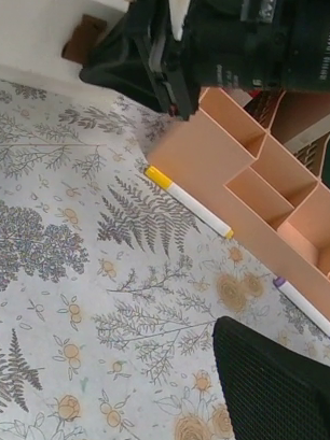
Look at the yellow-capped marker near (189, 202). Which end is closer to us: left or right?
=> left
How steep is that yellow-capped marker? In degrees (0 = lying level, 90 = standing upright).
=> 0°
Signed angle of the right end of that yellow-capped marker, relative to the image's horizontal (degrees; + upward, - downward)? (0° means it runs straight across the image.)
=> -38
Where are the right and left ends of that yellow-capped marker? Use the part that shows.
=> (232, 236) and (147, 168)
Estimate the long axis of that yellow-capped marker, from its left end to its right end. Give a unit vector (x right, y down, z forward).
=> x=0.76, y=0.60, z=0.25
